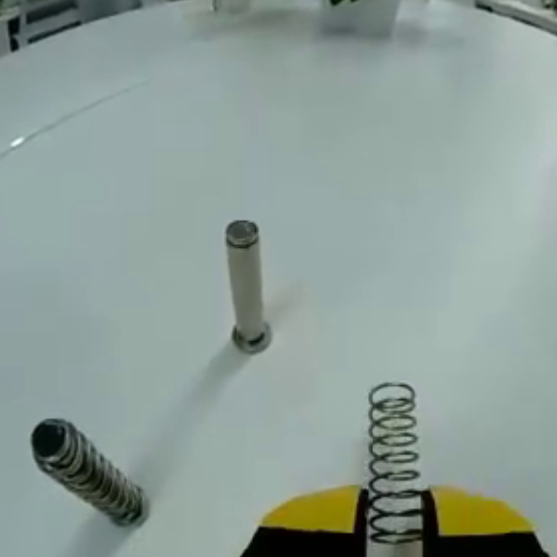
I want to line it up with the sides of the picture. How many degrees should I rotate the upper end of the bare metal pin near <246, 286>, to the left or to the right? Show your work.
Ends: upper <242, 220>; lower <253, 352>
Result: turn it 5° right
